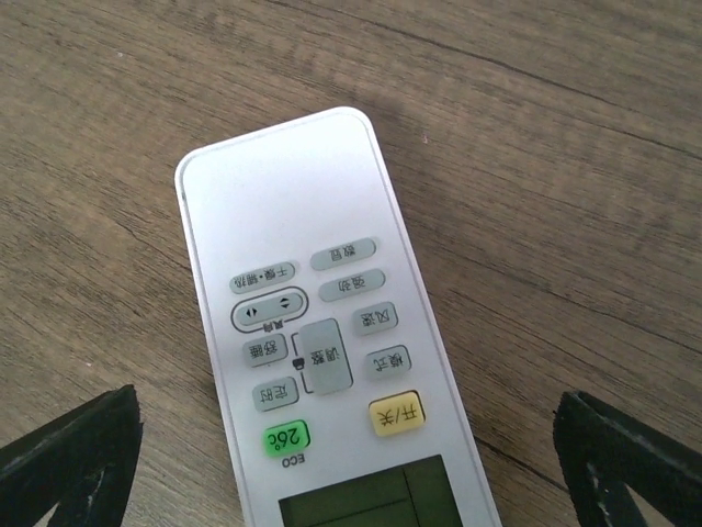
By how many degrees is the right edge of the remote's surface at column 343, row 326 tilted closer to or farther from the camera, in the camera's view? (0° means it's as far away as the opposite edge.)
5 deg closer

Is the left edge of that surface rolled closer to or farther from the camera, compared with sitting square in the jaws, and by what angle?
3 deg farther

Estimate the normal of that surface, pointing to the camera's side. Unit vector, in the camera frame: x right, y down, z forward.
x=-0.06, y=-0.20, z=-0.98

